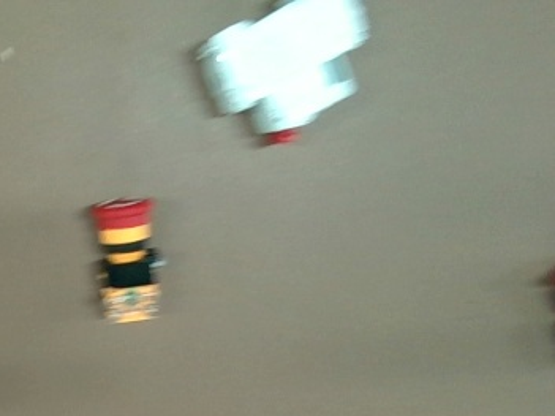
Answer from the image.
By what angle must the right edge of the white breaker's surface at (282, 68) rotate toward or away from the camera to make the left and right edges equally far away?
Turn it 19 degrees toward the camera
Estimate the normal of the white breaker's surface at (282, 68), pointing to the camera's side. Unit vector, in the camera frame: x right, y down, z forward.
x=0.33, y=0.07, z=-0.94
